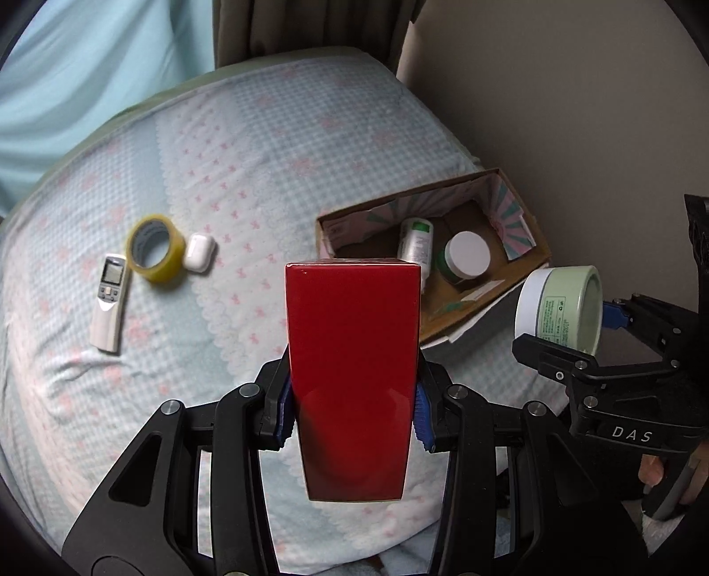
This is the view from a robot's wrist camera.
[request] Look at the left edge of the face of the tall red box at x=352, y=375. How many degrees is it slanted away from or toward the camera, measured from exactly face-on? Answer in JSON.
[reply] {"direction": "toward", "degrees": 1}
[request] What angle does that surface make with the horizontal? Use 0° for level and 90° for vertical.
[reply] 18°
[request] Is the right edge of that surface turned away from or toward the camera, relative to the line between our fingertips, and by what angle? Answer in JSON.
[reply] {"direction": "away", "degrees": 1}
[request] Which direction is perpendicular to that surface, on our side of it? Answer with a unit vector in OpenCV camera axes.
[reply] x=0.03, y=0.05, z=-1.00
